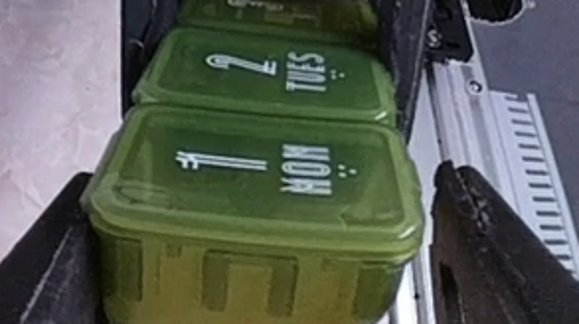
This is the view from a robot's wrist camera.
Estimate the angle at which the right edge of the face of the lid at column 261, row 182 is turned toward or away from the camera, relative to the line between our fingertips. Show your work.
Normal (right, down, forward): x=0.07, y=-0.78, z=-0.62
Line between the fingertips: x=1.00, y=-0.03, z=0.02
Result: 5 degrees away from the camera.

